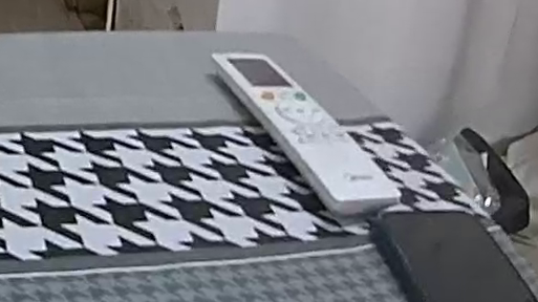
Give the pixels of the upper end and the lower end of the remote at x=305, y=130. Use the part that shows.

x=222, y=45 and x=382, y=219

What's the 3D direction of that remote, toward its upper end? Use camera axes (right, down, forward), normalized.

[-0.44, -0.52, 0.73]

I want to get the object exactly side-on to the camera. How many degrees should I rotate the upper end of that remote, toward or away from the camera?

Turn it 48° toward the camera

